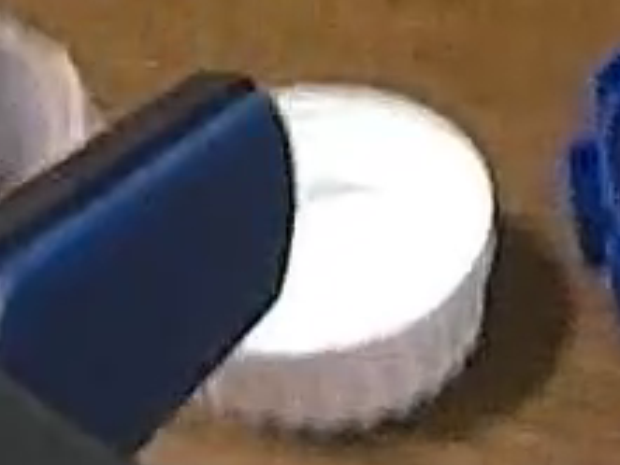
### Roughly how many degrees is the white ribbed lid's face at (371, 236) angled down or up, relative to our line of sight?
45 deg up

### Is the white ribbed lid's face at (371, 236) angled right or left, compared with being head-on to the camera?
left

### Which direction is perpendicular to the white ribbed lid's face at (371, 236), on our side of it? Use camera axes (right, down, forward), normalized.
(-0.23, -0.70, -0.68)

